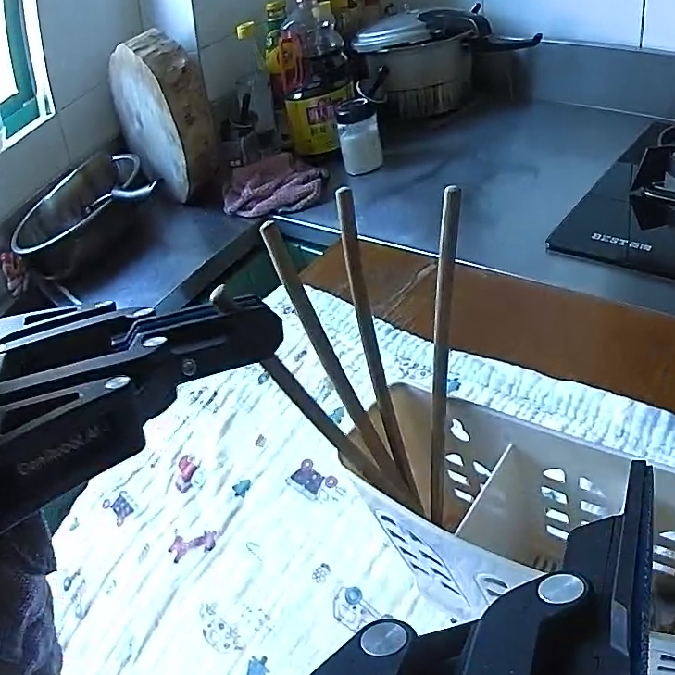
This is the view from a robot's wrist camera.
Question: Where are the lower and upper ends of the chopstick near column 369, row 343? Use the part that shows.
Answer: column 412, row 496 and column 342, row 186

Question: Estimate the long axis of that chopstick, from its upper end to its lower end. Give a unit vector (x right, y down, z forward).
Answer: (0.24, 0.94, 0.26)

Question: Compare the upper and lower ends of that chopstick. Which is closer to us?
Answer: upper

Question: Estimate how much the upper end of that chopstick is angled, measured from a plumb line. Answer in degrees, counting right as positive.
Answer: 5

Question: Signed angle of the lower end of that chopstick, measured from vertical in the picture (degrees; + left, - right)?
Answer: -13

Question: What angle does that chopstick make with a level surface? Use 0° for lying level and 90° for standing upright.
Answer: 68°

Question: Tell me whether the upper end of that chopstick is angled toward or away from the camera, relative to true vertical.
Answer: away

